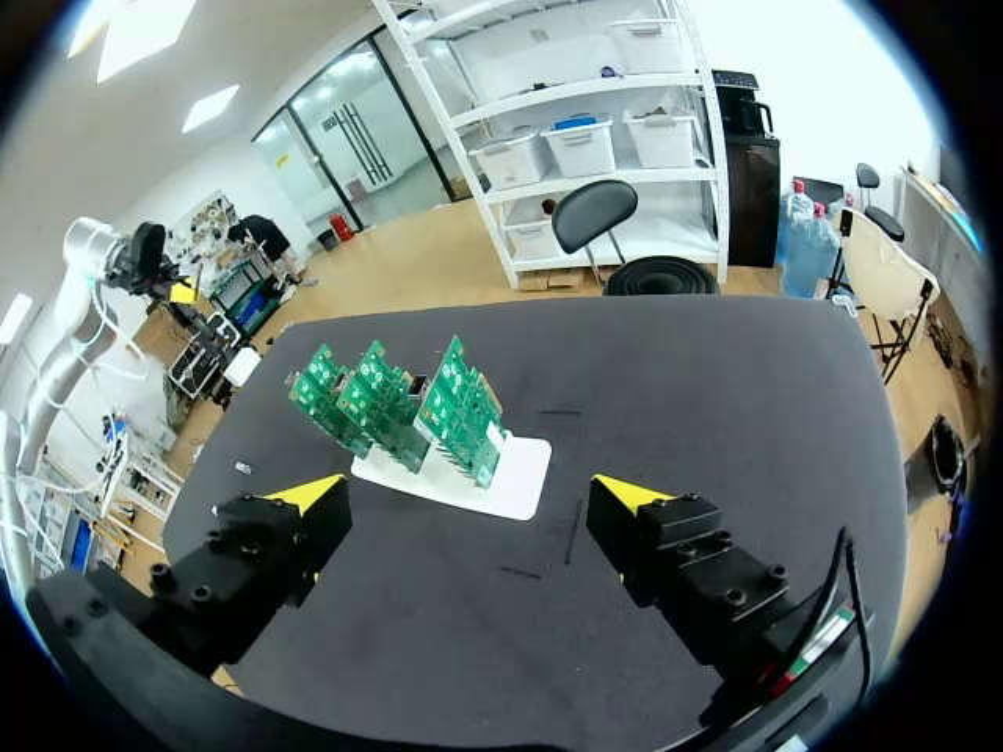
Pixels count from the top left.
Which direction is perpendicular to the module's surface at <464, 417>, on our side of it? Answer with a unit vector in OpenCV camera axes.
[0.91, 0.01, -0.42]
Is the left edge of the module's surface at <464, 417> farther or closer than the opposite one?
closer
